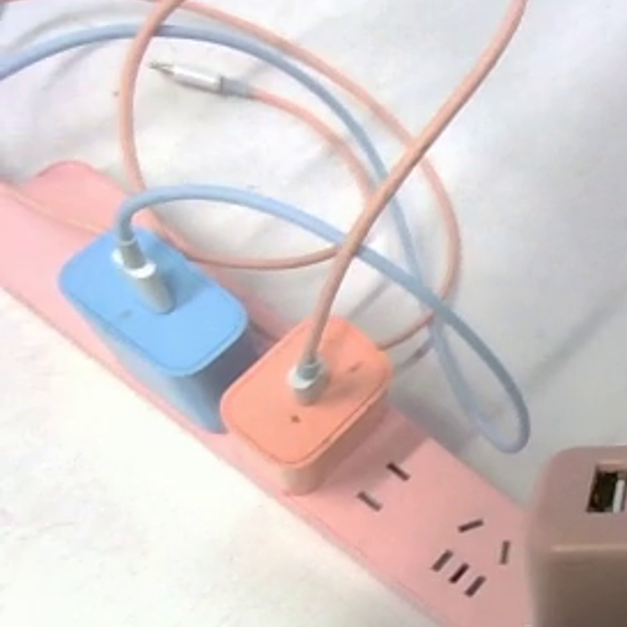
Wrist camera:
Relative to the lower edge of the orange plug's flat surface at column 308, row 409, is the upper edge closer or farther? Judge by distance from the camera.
Farther.

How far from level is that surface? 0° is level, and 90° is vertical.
9°.

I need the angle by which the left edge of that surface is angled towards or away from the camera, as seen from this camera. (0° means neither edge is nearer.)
Towards by 1°.

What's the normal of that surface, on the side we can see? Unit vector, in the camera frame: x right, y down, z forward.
(0.02, -0.33, -0.94)

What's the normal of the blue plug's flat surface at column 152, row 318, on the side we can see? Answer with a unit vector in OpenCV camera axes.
(-0.10, -0.42, -0.90)

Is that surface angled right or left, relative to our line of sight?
Left.

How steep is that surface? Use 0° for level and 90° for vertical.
1°.

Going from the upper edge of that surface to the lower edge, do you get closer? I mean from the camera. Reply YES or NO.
YES

